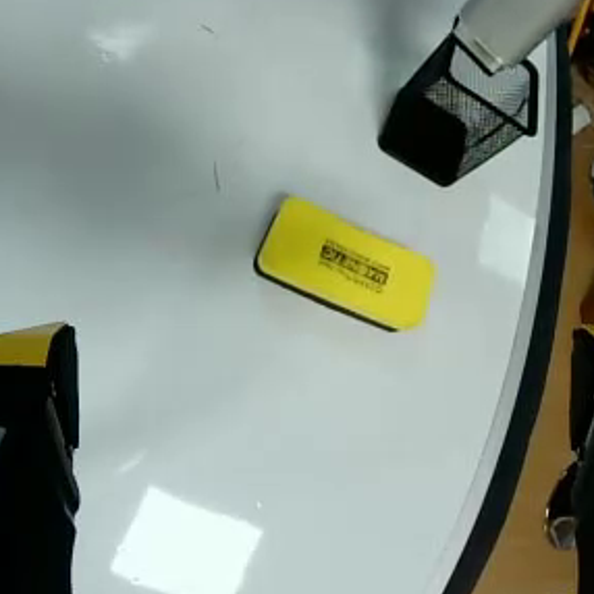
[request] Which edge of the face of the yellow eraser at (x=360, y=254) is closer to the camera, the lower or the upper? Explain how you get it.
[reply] Normal (right, down, forward): x=0.22, y=-0.16, z=-0.96
Result: lower
